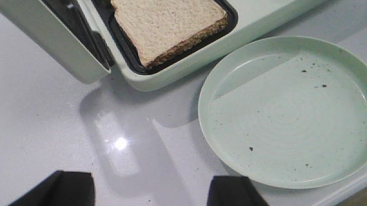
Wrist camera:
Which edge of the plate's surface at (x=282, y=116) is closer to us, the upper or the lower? The lower edge.
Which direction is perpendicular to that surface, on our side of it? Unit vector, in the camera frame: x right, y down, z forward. [-0.16, -0.51, -0.85]
